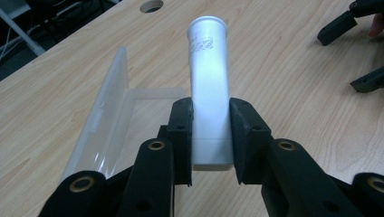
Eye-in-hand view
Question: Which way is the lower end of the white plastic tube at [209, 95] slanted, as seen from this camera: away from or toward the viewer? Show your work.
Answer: Ends: lower [214, 170]; upper [204, 16]
Axis, upper to lower (right, down, forward): [0.03, 0.94, -0.33]
Result: Toward

